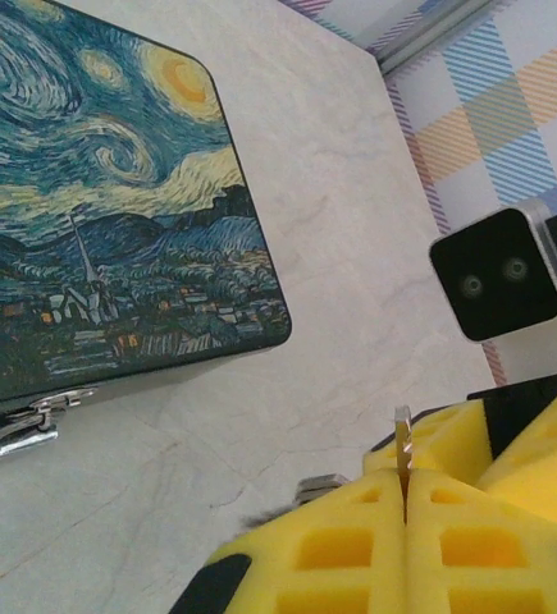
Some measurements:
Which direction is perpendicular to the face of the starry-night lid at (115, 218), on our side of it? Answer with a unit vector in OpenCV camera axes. [0.66, -0.32, -0.68]
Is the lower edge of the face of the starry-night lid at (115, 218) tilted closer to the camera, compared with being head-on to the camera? Yes.
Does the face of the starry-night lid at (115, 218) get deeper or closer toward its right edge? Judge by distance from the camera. Deeper.
